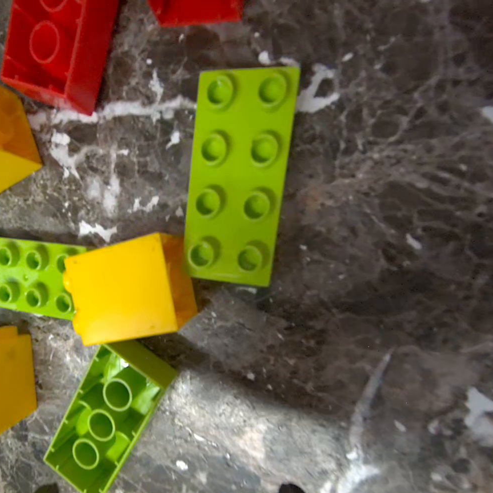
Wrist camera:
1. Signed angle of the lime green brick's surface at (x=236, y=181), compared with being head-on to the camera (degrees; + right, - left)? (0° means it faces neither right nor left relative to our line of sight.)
-7
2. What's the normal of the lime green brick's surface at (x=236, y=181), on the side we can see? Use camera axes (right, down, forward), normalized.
x=-0.09, y=-0.03, z=-1.00
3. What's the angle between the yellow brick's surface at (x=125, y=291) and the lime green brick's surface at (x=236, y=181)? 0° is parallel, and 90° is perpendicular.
2°
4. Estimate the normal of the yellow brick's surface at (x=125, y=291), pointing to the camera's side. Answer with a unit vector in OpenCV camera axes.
x=-0.07, y=-0.01, z=-1.00
